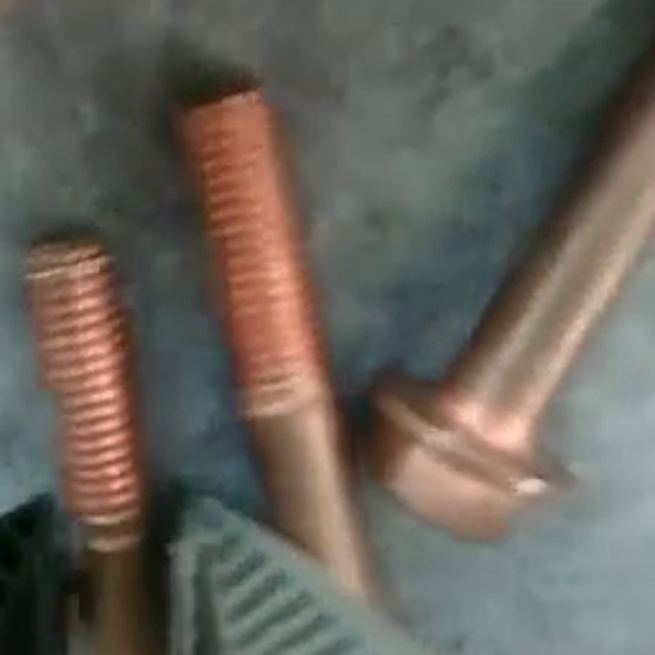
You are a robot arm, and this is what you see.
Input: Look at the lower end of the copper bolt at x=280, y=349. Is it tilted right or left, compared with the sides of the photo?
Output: Right.
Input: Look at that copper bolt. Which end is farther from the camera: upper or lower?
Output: The lower end.
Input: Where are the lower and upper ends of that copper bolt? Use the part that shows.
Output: x=339, y=605 and x=222, y=96
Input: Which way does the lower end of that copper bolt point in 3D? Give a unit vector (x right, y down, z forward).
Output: [0.20, 0.93, 0.30]
